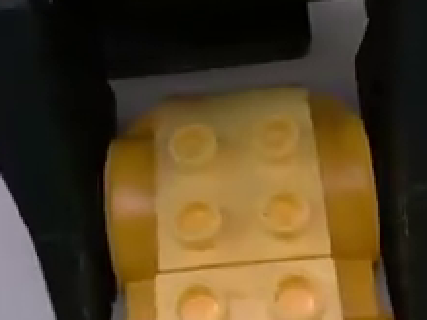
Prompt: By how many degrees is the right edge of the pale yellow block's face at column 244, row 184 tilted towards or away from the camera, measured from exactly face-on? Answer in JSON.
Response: {"direction": "towards", "degrees": 6}

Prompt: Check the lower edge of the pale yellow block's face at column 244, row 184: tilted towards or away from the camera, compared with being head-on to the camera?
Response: towards

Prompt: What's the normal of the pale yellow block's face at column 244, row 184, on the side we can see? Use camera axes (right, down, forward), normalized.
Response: x=-0.13, y=-0.44, z=-0.89

